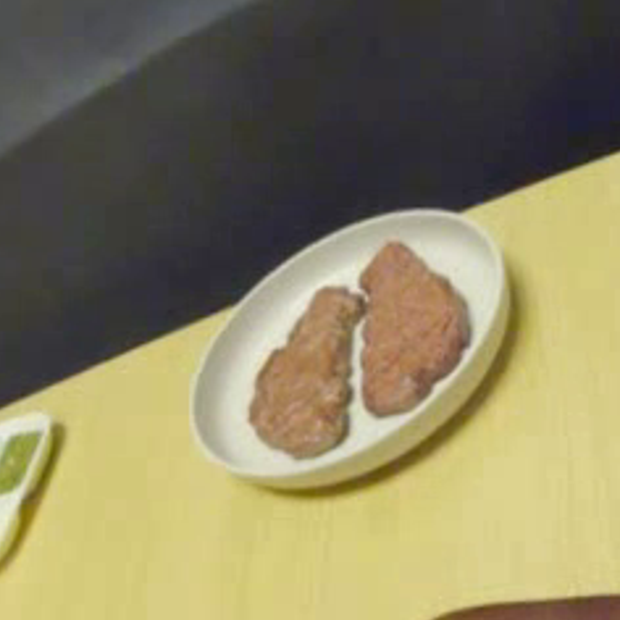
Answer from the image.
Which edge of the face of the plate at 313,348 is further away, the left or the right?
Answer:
Left.
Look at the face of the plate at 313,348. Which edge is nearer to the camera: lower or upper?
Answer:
Lower.
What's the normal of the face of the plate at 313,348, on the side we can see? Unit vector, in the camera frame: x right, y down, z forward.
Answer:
[-0.57, -0.64, -0.52]
